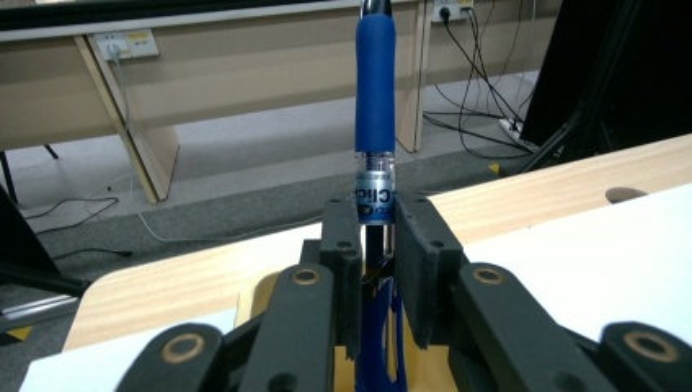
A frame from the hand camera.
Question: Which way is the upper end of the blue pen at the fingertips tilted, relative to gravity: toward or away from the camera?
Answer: Away.

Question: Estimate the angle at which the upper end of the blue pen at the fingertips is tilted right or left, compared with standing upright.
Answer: Right by 4 degrees.

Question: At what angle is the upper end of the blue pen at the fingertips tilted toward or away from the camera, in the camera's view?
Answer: Toward by 4 degrees.

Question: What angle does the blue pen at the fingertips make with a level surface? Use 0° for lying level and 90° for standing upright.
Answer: 56 degrees.

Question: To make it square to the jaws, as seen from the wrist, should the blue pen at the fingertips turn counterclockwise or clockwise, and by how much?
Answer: Turn it clockwise by 1 degree.

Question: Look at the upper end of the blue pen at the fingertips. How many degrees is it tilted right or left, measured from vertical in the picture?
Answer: Left by 1 degree.

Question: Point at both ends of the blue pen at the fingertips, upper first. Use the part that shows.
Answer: <373, 0> and <380, 391>

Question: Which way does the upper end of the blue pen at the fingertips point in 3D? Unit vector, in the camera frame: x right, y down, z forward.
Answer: x=-0.02, y=-1.00, z=-0.05

